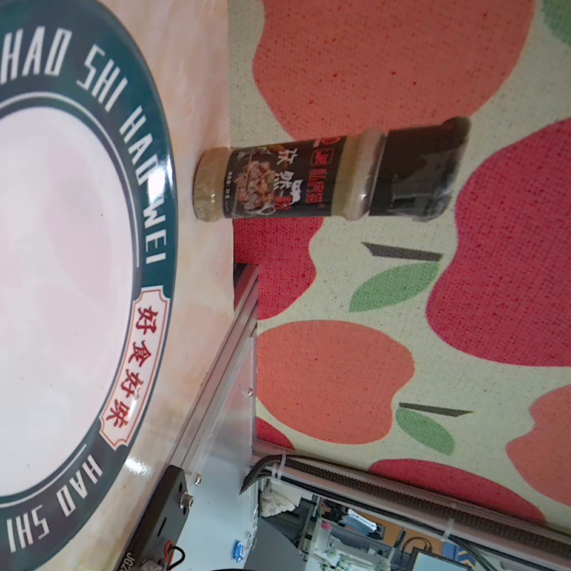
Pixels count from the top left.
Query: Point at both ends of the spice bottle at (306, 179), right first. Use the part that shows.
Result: (458, 171) and (193, 186)
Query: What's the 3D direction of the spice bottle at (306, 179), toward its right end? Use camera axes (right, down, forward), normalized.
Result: (0.98, 0.15, -0.11)
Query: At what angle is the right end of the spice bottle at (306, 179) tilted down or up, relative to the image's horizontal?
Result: 3° up
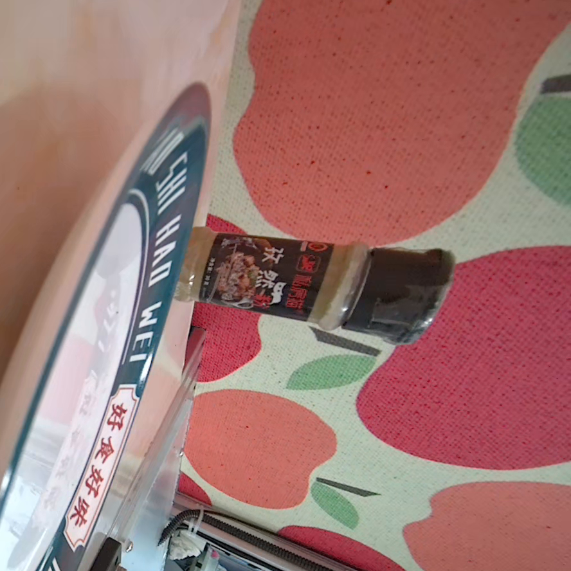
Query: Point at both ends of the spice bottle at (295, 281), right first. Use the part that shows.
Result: (441, 303) and (183, 264)
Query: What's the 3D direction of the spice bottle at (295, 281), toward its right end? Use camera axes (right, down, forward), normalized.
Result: (0.97, 0.24, 0.00)
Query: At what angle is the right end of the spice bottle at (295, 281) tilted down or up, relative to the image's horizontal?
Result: 9° down
